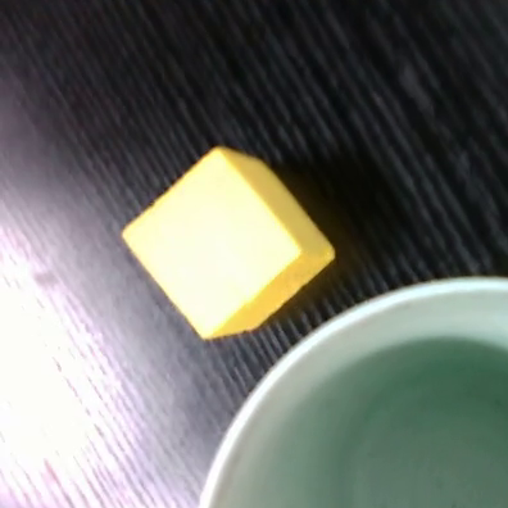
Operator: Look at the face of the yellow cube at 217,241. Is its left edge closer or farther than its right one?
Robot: farther
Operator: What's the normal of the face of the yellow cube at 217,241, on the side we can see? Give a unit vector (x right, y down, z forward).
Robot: [-0.29, -0.03, -0.96]
